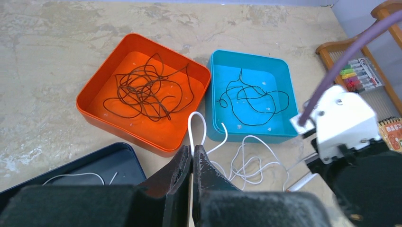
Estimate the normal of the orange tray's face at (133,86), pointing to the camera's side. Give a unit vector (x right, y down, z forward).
(0.24, -0.36, -0.90)

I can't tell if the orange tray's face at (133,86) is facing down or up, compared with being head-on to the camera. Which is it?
Up

